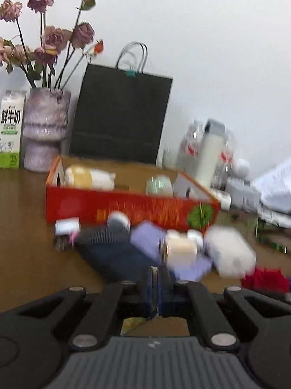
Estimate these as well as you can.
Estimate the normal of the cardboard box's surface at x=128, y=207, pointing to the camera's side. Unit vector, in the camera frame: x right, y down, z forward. x=0.24, y=0.41, z=-0.88
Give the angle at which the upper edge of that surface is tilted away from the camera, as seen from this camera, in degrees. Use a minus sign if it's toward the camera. -28
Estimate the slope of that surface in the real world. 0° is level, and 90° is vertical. 87°
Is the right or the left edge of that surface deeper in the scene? Right
